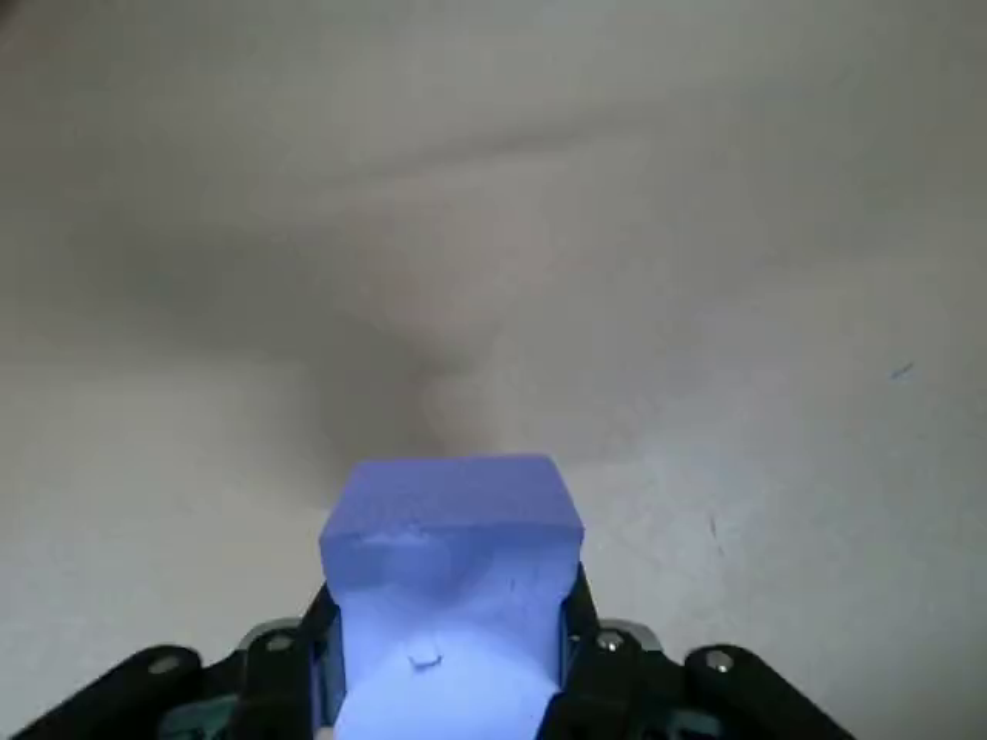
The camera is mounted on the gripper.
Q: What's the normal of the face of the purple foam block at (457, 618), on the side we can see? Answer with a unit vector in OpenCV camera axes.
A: x=0.06, y=0.15, z=-0.99
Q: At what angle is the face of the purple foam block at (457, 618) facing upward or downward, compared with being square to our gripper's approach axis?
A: Downward by 2 degrees
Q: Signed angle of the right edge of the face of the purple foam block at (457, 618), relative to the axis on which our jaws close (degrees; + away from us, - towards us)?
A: 4
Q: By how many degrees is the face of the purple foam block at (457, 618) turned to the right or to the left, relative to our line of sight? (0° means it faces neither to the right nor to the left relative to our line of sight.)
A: 0 degrees
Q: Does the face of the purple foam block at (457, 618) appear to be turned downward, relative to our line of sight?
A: Yes
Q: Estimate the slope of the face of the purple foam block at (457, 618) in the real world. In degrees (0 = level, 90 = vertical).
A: 2 degrees
